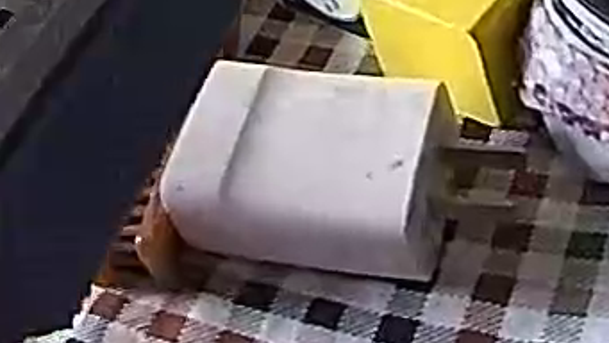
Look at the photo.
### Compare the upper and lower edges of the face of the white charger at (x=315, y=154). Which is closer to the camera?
lower

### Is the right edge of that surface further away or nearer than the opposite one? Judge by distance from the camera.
nearer

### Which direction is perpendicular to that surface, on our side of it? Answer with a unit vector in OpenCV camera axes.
x=-0.26, y=-0.57, z=-0.78

